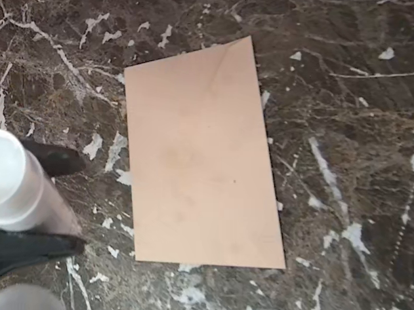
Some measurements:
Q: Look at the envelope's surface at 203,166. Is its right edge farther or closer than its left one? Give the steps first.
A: Normal (right, down, forward): [-0.31, -0.09, -0.95]
Result: closer
